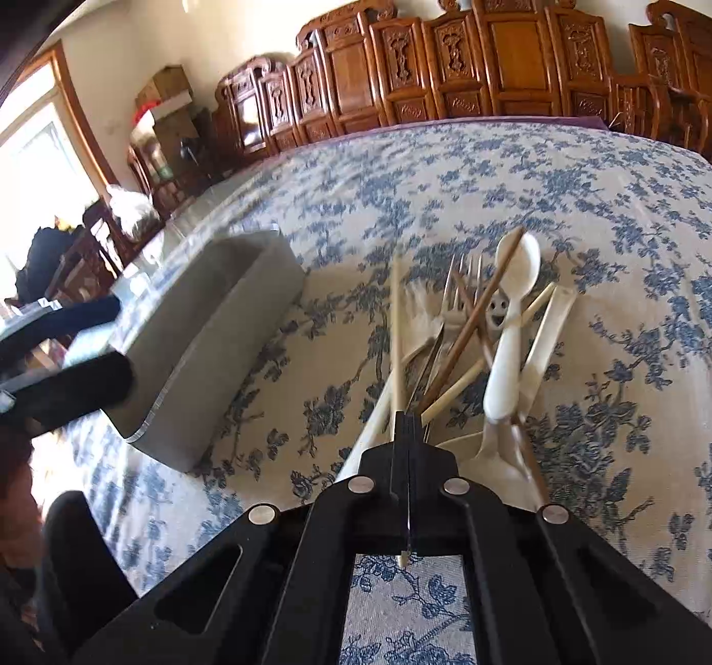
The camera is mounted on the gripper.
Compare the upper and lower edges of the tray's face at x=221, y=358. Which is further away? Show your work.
Normal (right, down, forward): x=0.85, y=0.10, z=-0.52
Result: lower

